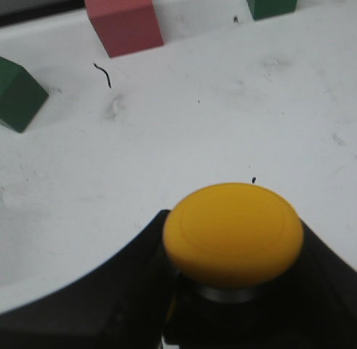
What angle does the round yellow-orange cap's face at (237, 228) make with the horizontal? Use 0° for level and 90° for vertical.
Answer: 34 degrees
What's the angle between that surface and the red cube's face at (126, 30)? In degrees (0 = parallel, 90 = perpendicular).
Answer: 55 degrees
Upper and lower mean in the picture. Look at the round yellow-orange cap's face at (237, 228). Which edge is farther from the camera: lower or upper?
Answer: Upper
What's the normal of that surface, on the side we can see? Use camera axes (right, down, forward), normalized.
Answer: (-0.09, -0.79, -0.61)
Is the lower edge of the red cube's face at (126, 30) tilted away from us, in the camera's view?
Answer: Yes
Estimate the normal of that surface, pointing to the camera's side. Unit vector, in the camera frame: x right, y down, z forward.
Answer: (0.24, 0.93, -0.29)
